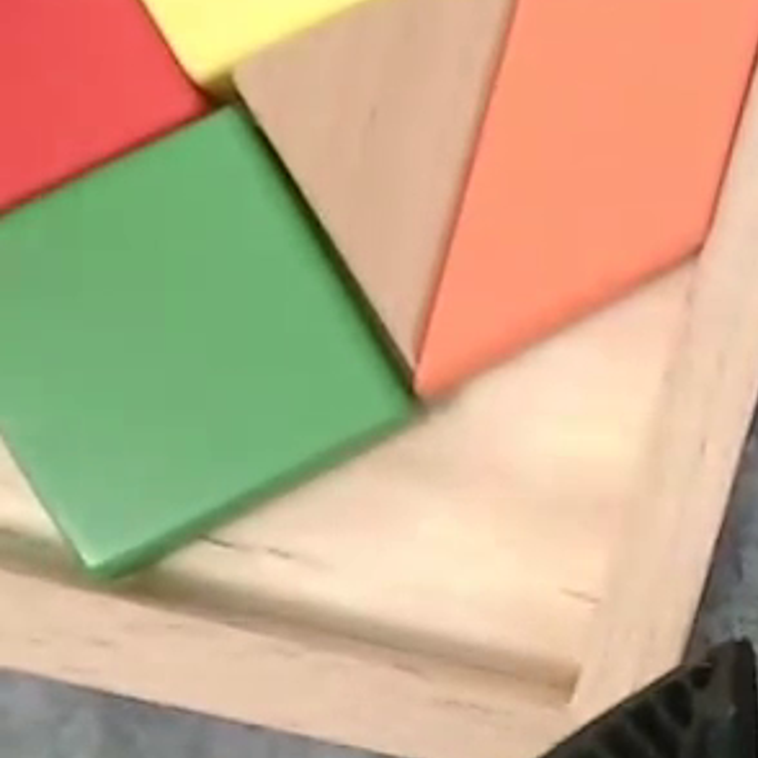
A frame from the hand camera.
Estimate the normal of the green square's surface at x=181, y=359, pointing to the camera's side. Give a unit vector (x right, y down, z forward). (-0.17, -0.05, -0.98)
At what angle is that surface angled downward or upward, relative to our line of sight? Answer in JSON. {"direction": "up", "degrees": 4}
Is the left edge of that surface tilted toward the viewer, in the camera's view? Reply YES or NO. NO
